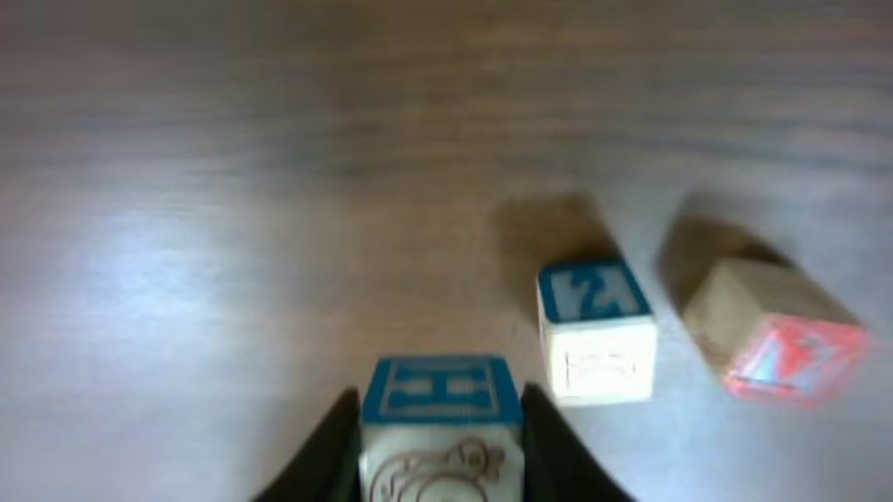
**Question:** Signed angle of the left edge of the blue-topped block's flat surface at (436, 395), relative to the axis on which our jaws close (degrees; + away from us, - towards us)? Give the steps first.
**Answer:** Normal (right, down, forward): [0.00, -0.97, -0.25]
Line between the fingertips: [1.00, 0.01, 0.00]
Result: 1

